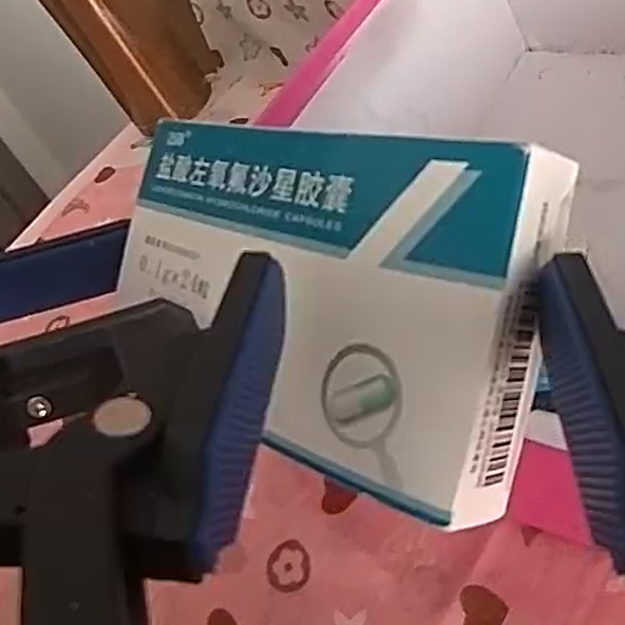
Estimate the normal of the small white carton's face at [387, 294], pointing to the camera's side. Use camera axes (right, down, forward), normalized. [-0.69, -0.10, -0.71]
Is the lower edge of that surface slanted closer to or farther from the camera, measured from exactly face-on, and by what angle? Closer to the camera by 8 degrees
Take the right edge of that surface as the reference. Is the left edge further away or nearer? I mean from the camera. Further away
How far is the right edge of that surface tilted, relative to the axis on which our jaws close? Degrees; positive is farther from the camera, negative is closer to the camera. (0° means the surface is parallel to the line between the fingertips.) -37
